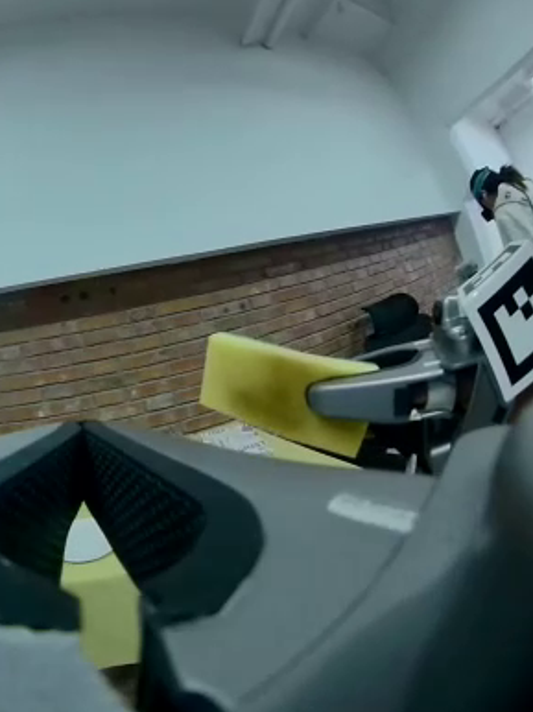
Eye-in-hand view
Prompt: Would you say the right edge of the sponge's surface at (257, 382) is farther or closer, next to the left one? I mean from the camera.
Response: Closer.

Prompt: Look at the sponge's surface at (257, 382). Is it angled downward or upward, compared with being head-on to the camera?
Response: Down.

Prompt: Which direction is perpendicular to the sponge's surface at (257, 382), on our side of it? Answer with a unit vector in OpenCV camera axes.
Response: x=-0.27, y=0.19, z=-0.94

